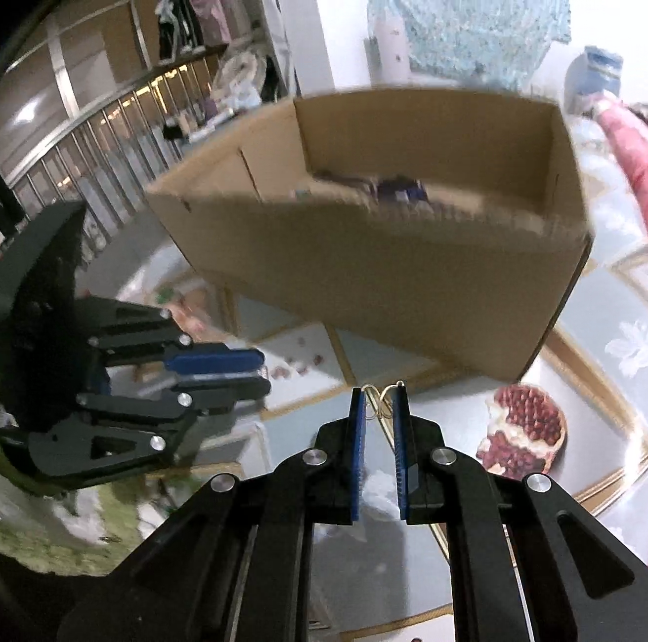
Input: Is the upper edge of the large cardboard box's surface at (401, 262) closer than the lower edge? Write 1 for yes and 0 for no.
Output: 1
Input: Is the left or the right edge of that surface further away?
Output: left
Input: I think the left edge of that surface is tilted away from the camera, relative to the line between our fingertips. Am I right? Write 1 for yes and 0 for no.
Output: 1
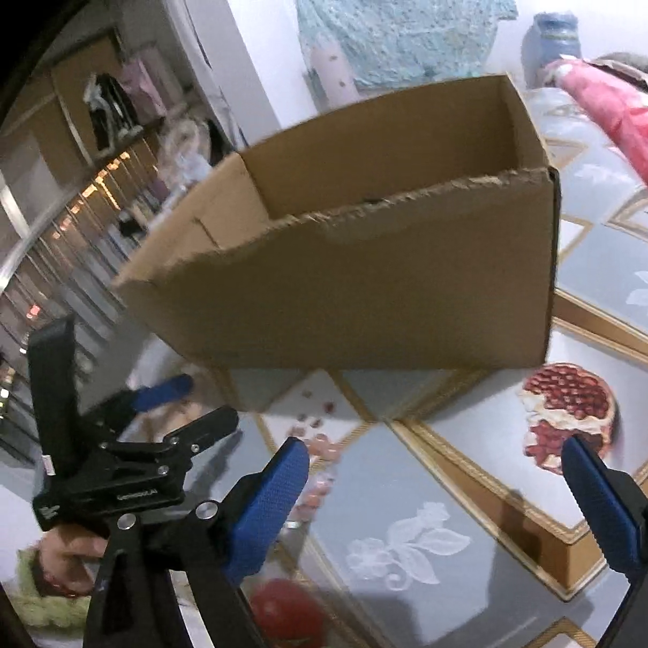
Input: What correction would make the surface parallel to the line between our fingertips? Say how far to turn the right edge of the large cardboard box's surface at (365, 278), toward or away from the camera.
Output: turn it away from the camera by 6 deg
